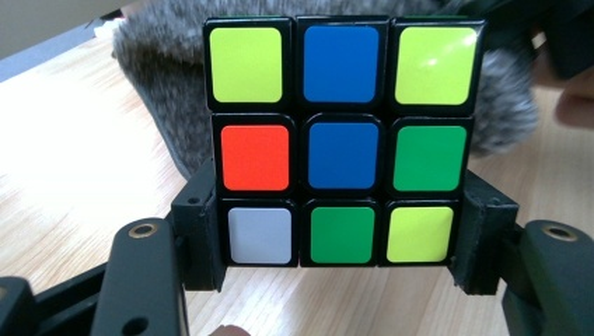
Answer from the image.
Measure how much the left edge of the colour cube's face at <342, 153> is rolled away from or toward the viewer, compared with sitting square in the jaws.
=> 1° away from the viewer
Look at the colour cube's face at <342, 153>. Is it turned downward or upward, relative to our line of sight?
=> Downward
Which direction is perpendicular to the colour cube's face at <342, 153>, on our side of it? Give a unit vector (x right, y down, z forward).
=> x=-0.02, y=0.29, z=-0.96
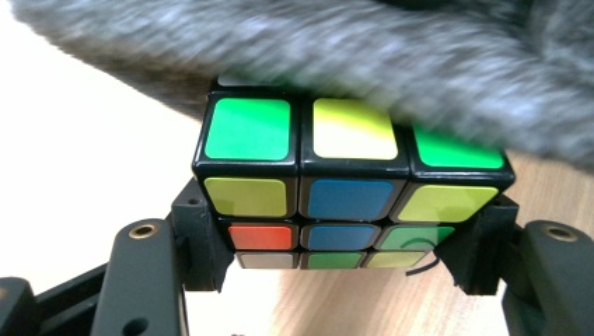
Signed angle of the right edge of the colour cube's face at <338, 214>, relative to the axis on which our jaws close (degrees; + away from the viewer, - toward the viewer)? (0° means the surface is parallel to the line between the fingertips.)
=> 0
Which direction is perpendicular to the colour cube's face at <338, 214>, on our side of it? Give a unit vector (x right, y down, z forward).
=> x=-0.01, y=0.80, z=-0.60
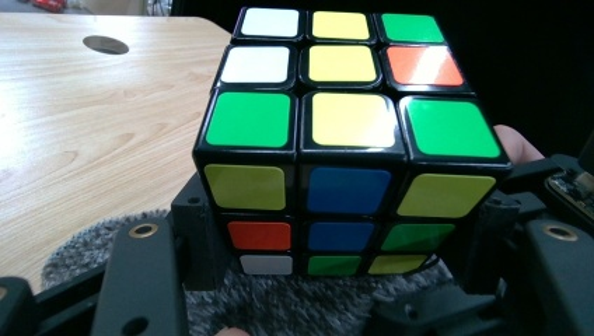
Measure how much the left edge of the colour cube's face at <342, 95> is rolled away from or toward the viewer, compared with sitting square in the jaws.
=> 2° toward the viewer
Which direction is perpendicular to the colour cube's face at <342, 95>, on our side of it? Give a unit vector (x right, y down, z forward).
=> x=0.04, y=-0.54, z=-0.84
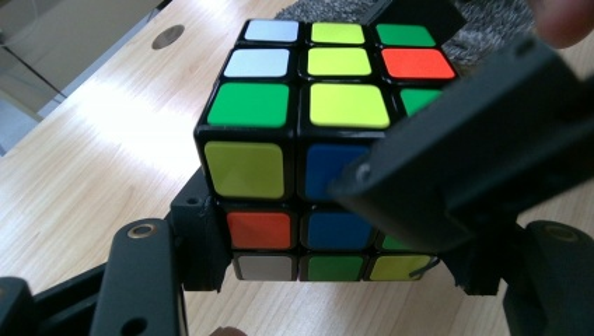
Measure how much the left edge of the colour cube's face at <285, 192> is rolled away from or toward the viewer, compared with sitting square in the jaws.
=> 4° away from the viewer
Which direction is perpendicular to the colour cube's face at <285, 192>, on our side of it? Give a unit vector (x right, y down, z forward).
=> x=-0.08, y=0.70, z=-0.71
